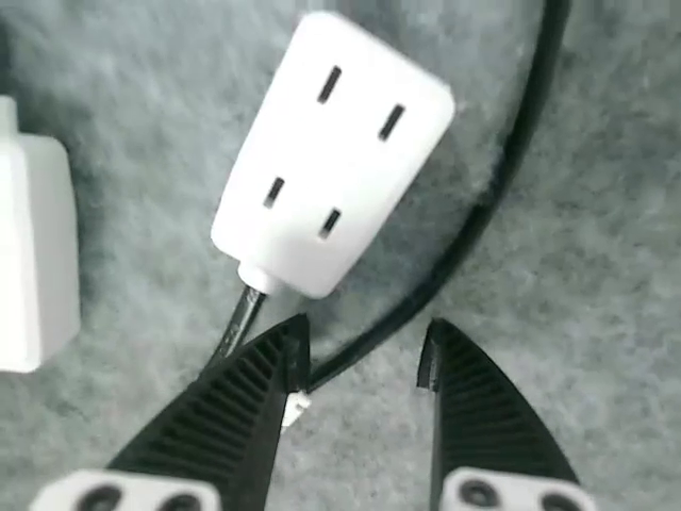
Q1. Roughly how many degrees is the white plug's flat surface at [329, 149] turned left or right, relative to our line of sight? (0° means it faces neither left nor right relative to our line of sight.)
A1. left by 8°

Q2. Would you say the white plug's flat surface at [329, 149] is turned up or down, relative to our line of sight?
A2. down

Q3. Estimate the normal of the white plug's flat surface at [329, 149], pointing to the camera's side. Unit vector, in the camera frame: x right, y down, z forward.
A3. (-0.11, 0.41, -0.90)

